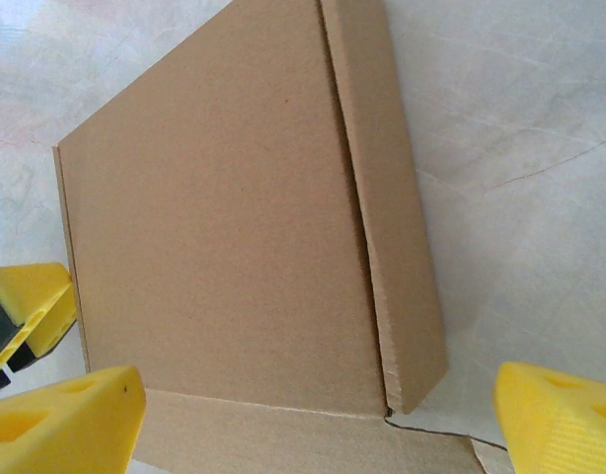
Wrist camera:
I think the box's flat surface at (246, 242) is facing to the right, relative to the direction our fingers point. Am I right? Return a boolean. False
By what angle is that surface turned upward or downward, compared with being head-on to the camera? Down by 8°
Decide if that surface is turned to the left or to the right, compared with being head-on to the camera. Left
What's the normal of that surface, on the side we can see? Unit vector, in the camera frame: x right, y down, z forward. (-0.63, 0.08, -0.77)
